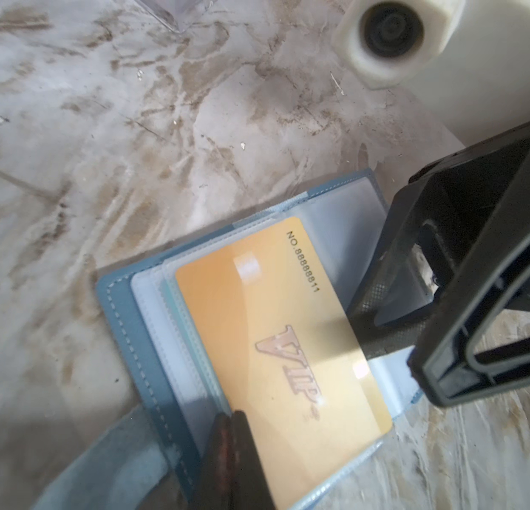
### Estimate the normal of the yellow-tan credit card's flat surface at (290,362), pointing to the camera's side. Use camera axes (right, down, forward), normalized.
x=0.33, y=-0.24, z=-0.91

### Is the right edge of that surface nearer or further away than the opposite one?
further away

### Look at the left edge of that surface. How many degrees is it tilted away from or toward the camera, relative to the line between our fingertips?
toward the camera by 11 degrees

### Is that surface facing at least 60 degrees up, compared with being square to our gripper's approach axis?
no

